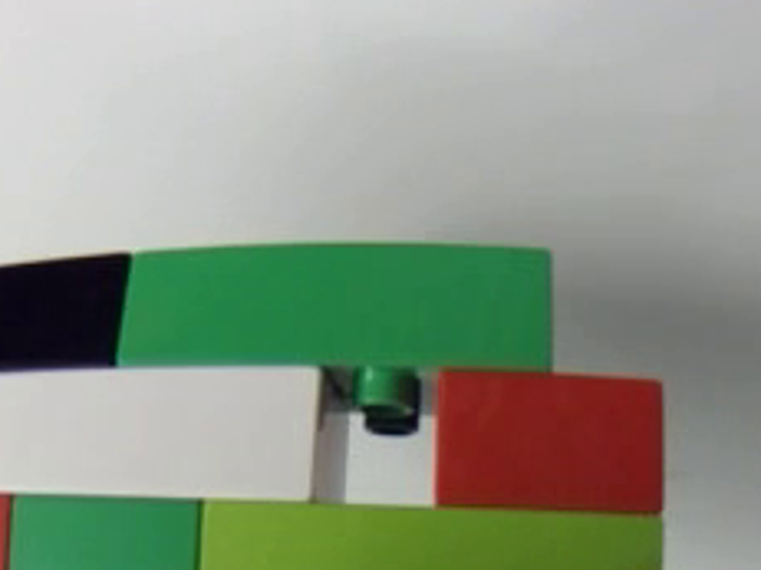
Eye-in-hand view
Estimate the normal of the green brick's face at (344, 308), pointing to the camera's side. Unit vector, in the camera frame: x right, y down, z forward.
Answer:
(-0.08, -0.37, -0.93)
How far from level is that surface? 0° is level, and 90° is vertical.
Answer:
52 degrees.
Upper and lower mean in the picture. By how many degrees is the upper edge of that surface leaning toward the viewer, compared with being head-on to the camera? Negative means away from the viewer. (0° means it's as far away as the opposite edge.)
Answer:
-20
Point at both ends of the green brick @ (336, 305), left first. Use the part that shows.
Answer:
(119, 306) and (553, 316)
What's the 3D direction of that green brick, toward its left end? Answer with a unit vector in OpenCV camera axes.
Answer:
(-0.99, -0.03, 0.10)
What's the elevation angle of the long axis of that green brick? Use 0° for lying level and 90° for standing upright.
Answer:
16 degrees.
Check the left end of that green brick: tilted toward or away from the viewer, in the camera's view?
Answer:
Away.
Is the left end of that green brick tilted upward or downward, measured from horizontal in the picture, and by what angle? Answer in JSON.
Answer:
{"direction": "up", "degrees": 1}
